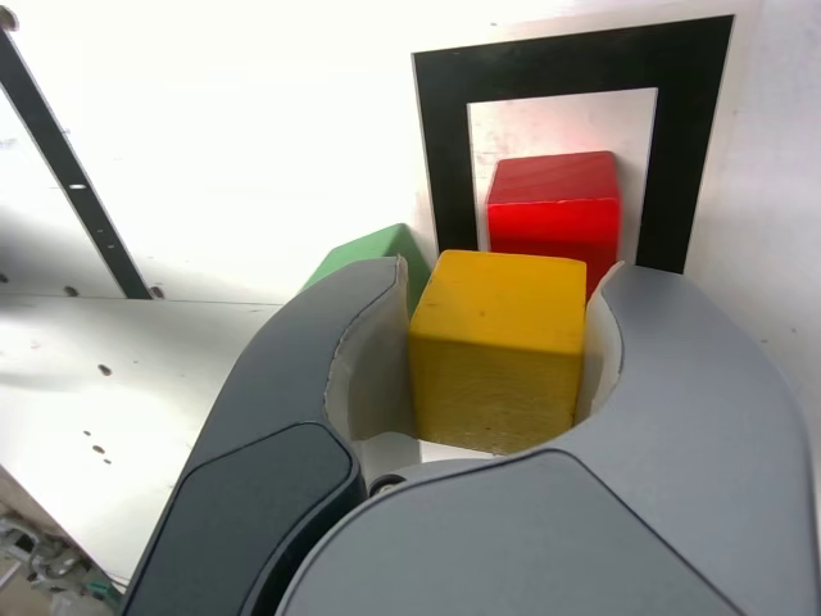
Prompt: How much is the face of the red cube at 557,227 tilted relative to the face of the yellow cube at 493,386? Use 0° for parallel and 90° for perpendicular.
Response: 5°

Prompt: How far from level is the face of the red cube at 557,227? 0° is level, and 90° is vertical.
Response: 3°

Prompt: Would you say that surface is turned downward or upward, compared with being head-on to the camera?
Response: down

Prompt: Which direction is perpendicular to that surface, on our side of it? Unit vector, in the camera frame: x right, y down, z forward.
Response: [-0.28, 0.56, -0.78]

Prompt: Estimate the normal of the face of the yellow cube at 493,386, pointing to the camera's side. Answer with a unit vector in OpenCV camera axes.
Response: [-0.30, 0.49, -0.82]

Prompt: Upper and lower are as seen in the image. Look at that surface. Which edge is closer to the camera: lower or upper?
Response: upper

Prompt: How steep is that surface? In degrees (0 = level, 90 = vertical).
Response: 7°

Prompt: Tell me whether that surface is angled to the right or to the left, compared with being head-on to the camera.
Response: left

